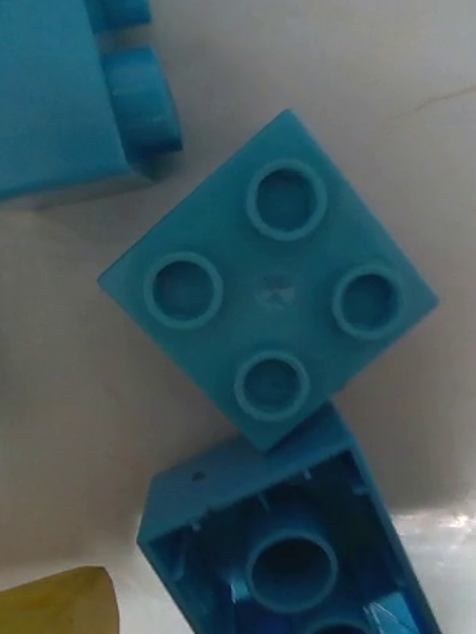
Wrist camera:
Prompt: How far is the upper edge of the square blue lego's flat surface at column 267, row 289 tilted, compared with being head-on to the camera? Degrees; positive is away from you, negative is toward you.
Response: -8

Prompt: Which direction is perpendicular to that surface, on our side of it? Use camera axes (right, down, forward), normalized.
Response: (0.04, 0.19, -0.98)

